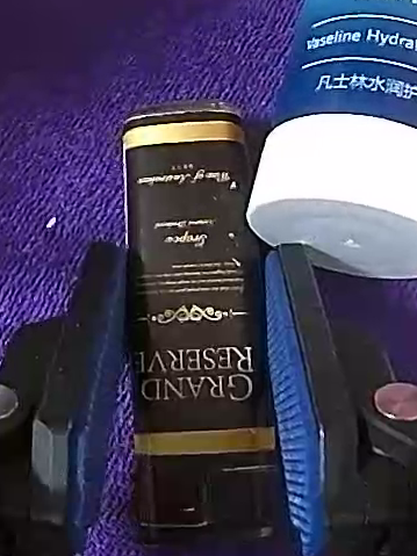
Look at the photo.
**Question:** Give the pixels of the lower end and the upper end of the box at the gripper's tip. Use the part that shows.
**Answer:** (210,541) and (185,106)

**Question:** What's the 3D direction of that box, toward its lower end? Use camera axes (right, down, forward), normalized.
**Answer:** [0.06, 0.97, -0.23]

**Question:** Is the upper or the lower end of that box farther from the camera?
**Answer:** Upper

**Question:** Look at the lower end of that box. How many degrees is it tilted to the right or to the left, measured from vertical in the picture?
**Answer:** 3° right

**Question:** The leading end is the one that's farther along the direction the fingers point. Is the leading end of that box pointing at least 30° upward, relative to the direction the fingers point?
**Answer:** Yes

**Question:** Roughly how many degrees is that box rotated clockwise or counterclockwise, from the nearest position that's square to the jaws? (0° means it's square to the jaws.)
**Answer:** 4° CCW

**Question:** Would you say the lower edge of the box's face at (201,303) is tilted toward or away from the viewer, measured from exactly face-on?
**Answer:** Toward

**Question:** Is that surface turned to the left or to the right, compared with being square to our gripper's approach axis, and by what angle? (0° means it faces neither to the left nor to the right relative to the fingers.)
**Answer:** 3° left

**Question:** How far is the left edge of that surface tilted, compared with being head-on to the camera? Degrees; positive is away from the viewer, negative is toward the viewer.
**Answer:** 2

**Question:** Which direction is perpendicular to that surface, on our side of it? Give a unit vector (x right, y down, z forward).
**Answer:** [-0.02, -0.23, -0.97]

